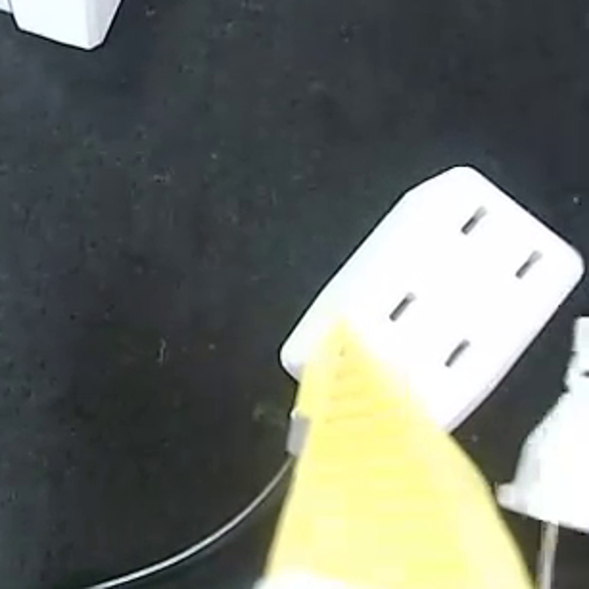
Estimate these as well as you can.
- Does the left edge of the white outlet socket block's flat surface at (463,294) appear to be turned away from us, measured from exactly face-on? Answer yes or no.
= no
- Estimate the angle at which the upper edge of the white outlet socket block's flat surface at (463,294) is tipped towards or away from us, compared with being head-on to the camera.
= 12 degrees away from us
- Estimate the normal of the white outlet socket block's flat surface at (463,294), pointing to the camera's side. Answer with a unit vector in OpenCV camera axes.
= [0.31, -0.18, -0.93]
